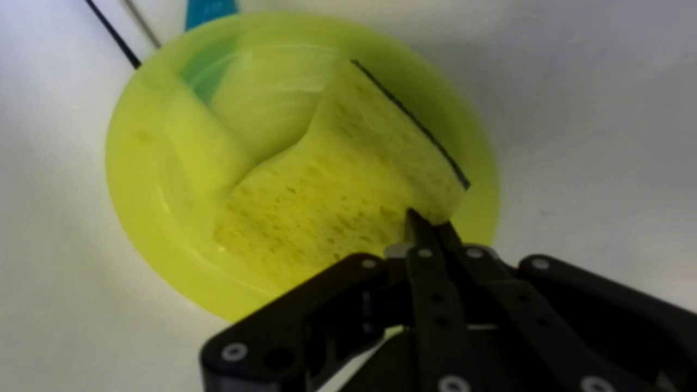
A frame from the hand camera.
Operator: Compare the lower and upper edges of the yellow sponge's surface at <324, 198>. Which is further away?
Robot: lower
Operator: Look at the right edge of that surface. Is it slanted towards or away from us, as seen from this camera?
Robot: towards
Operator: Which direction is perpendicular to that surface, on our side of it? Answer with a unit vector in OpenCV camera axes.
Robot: x=-0.24, y=0.47, z=-0.85
